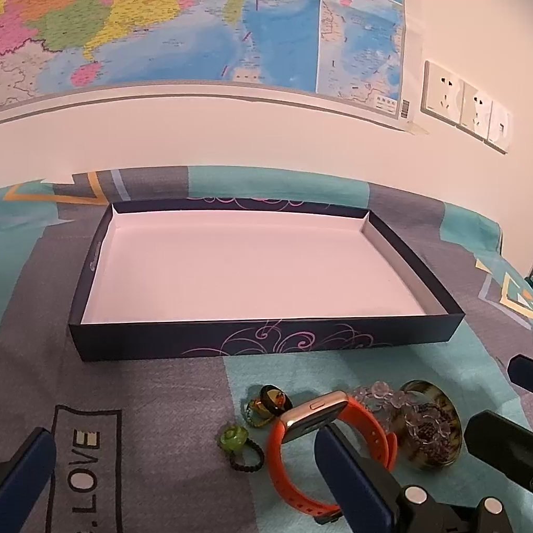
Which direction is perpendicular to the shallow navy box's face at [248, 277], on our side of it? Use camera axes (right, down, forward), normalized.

[0.16, -0.82, -0.55]

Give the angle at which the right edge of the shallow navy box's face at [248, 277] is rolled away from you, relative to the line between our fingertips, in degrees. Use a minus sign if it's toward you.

-1

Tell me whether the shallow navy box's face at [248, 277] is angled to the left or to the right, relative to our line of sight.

right

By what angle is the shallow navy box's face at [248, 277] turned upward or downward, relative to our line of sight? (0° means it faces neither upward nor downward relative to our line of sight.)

54 degrees up

